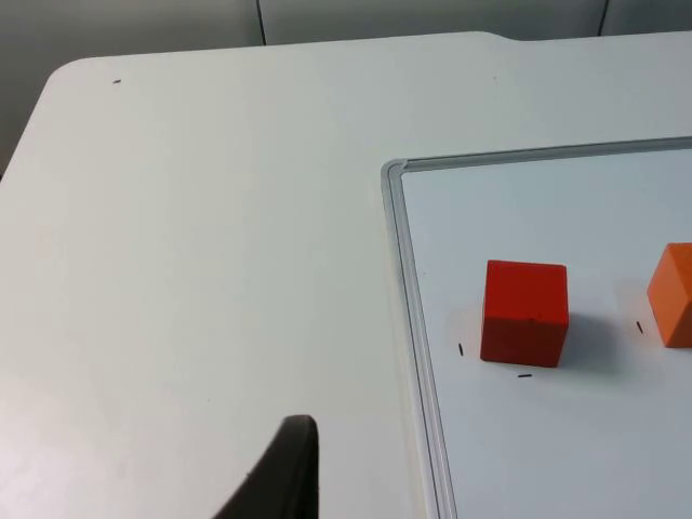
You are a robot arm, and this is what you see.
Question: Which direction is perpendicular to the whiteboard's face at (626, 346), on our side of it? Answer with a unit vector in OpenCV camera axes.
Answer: [-0.07, -0.68, -0.73]

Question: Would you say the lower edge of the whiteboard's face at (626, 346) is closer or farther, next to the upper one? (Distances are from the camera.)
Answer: closer

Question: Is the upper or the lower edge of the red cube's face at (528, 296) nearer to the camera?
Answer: lower

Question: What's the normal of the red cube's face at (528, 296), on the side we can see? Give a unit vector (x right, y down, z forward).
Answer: [-0.09, -0.68, -0.73]

